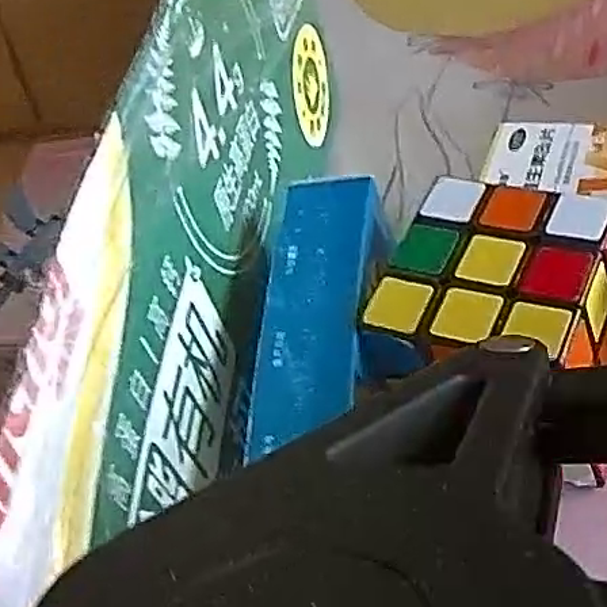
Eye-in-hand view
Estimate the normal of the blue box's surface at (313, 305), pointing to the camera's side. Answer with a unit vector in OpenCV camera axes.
[-0.43, -0.62, -0.65]
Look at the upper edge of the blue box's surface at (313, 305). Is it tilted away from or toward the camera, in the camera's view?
Away from the camera.
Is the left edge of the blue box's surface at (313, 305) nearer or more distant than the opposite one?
More distant.
